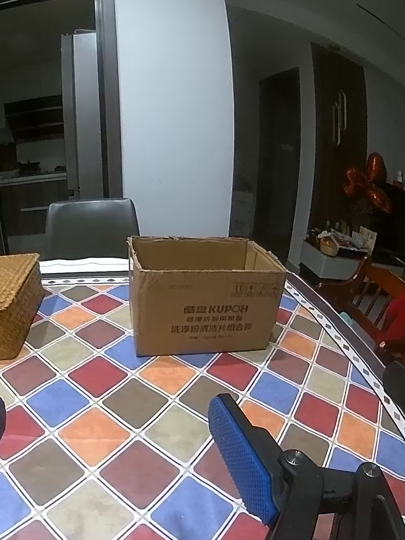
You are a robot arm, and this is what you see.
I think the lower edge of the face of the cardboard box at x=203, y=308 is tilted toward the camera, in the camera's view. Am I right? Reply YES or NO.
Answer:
NO
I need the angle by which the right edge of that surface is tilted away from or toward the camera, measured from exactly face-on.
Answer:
Away by 18°
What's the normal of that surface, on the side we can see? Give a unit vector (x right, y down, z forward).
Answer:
(0.27, 0.43, -0.86)
